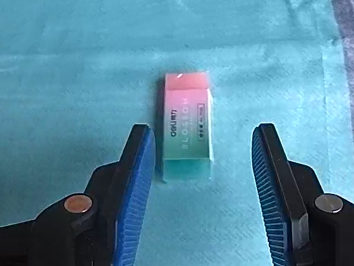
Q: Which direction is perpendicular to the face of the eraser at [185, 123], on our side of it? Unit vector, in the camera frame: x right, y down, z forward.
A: [-0.18, -0.32, -0.93]
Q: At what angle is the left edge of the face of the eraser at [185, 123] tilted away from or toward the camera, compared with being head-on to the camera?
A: Away by 10 deg
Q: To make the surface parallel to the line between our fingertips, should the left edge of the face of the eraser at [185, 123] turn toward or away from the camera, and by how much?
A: Turn it toward the camera by 7 deg
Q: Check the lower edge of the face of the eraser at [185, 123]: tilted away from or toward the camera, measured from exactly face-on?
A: Toward
